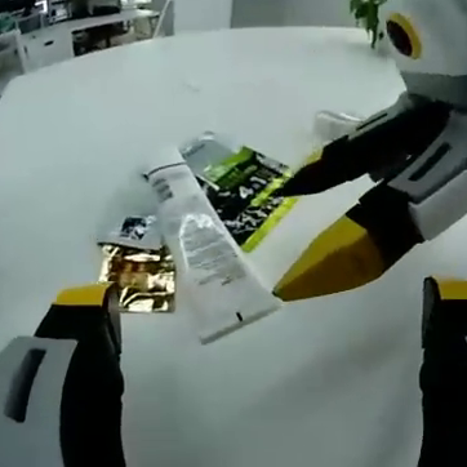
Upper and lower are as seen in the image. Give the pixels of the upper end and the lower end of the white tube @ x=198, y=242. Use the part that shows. x=164, y=152 and x=239, y=328
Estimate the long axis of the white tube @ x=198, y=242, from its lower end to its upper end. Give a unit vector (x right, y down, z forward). [-0.41, -0.81, 0.42]
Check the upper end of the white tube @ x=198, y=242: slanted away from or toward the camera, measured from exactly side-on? Away.
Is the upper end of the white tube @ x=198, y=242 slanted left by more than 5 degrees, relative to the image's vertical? Yes.
